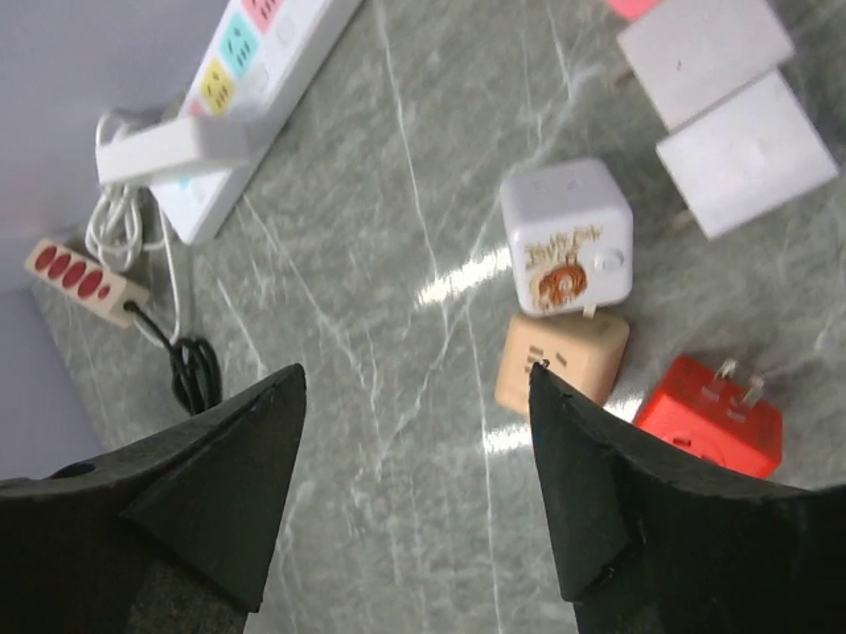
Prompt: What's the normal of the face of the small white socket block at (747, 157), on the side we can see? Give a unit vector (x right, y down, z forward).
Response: [-0.54, 0.22, -0.81]

